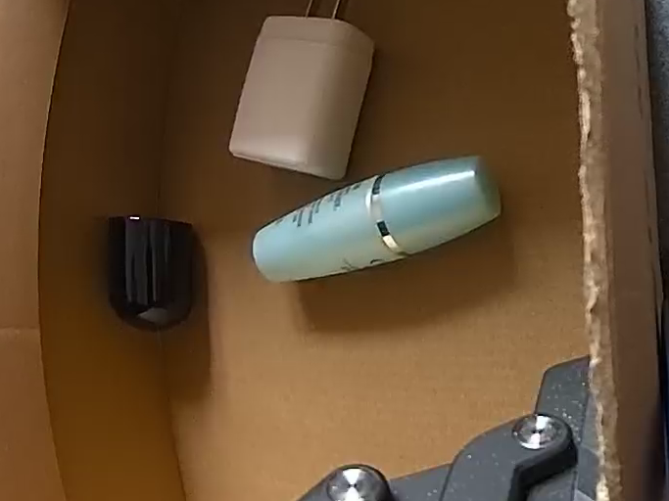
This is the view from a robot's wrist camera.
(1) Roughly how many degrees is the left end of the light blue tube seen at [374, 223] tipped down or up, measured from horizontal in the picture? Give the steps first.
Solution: Ends: left [254, 262]; right [495, 184]
Result: Down by 18°.
